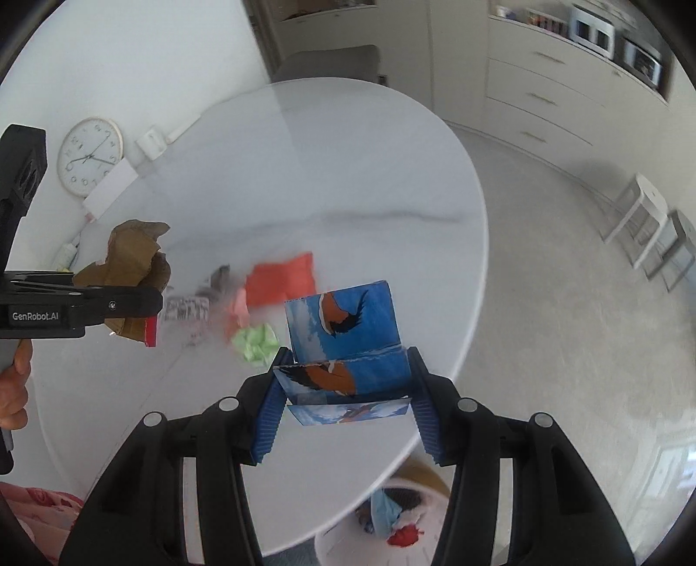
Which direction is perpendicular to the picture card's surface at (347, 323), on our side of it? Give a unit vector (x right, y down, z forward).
x=-0.07, y=-0.28, z=-0.96
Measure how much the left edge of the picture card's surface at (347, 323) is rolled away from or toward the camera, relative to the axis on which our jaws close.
5 degrees away from the camera
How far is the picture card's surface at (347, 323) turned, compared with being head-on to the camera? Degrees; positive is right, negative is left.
-4
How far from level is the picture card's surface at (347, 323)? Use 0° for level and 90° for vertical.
15 degrees
